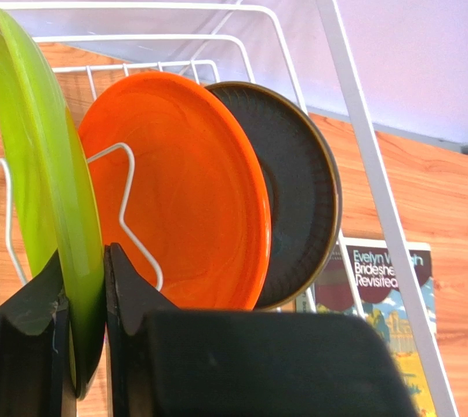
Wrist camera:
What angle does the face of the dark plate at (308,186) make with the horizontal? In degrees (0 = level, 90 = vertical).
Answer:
50 degrees
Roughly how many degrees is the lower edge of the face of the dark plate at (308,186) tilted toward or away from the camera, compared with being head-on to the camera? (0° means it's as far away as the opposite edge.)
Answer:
Toward by 6 degrees
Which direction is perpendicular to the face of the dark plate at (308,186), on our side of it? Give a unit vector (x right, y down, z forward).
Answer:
(-0.19, -0.05, -0.98)
